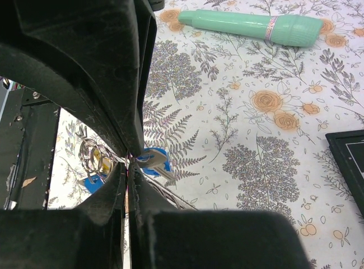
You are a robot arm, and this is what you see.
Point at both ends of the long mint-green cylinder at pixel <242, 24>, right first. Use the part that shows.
<318, 34> and <178, 15>
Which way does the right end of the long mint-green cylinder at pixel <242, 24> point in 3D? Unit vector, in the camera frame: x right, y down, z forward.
x=0.85, y=0.38, z=-0.36
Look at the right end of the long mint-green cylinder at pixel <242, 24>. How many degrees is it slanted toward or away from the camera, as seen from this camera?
Toward by 18 degrees
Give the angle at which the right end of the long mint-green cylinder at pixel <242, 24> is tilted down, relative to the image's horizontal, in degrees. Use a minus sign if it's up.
8
